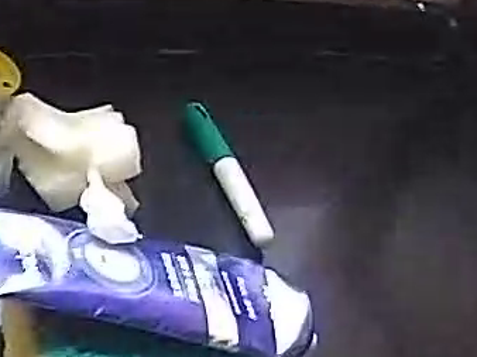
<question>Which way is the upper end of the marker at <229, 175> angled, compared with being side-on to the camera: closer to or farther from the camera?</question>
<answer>Farther</answer>
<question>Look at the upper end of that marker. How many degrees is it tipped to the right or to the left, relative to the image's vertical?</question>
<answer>Left by 30°</answer>
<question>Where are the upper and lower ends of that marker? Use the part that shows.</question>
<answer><187, 105> and <268, 246></answer>
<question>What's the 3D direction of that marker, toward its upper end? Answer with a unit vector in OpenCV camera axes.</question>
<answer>x=-0.39, y=-0.65, z=0.65</answer>
